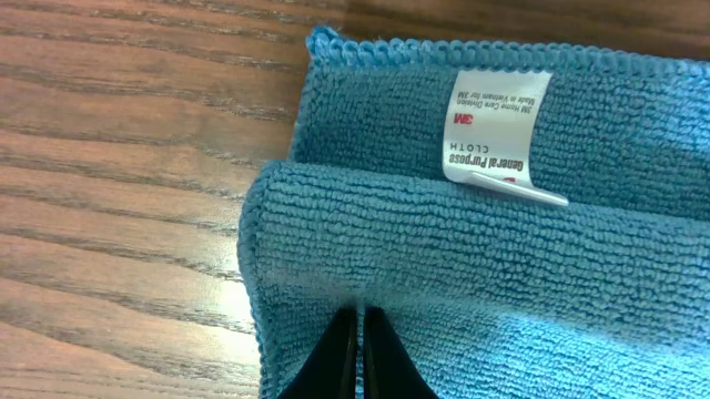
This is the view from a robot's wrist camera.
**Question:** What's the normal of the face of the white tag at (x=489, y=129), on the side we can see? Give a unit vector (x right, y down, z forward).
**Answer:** x=-0.07, y=0.04, z=-1.00

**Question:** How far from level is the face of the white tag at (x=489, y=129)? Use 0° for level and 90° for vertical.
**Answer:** 12 degrees.

